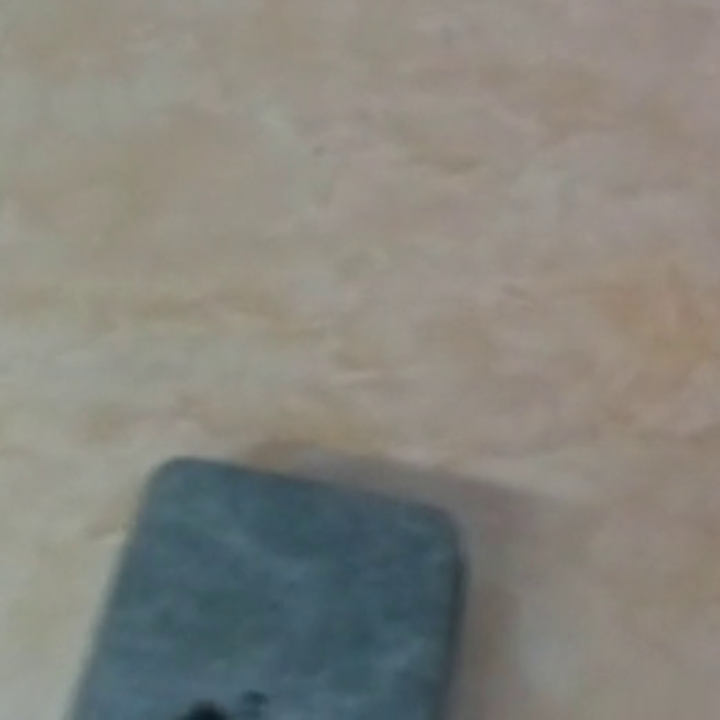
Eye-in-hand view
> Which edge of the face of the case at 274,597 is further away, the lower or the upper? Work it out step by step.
Normal (right, down, forward): [0.02, -0.57, -0.82]
Result: The upper edge
